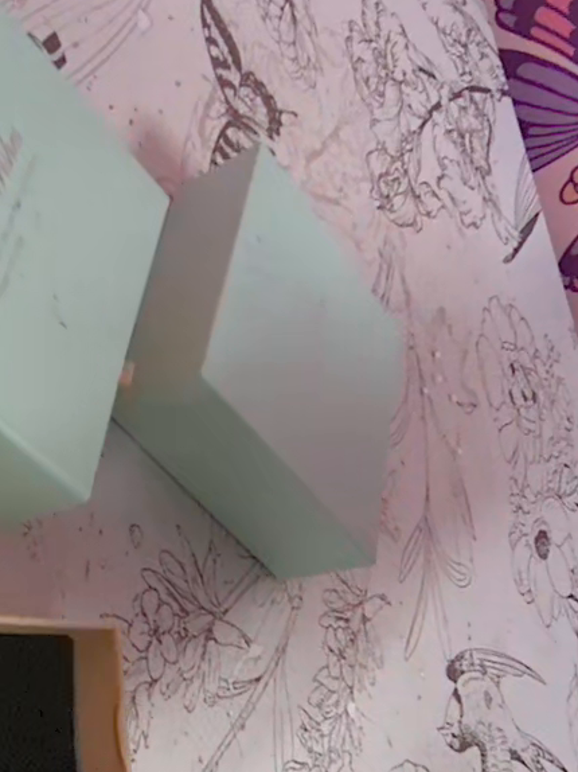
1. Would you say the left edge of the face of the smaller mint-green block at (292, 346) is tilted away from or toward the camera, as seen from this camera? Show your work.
Normal (right, down, forward): [0.82, -0.27, -0.50]
Result: Toward
